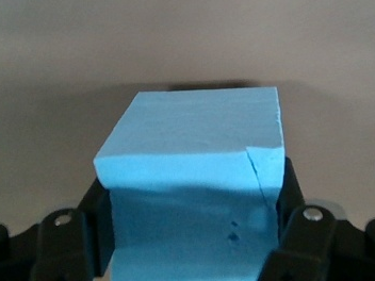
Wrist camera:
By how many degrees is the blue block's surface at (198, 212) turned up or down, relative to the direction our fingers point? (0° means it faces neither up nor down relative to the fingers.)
5 deg down

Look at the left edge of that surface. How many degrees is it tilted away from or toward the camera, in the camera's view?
7 deg away

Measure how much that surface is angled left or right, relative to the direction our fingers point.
3 deg left

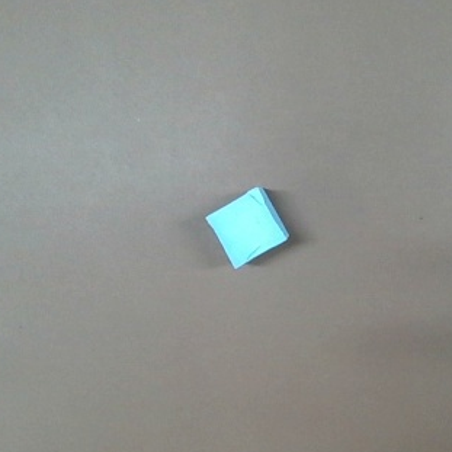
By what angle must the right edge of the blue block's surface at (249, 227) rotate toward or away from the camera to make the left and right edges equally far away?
turn it 5 deg away from the camera

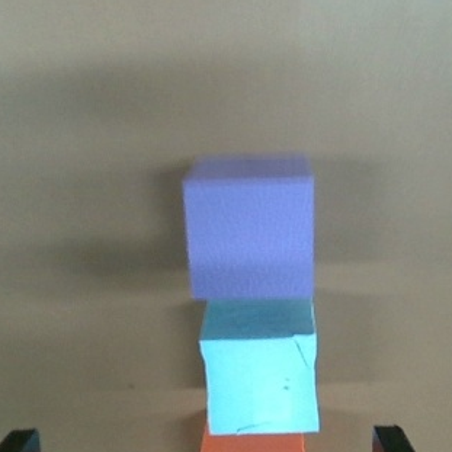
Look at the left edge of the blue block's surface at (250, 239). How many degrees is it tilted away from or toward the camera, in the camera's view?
5 deg away

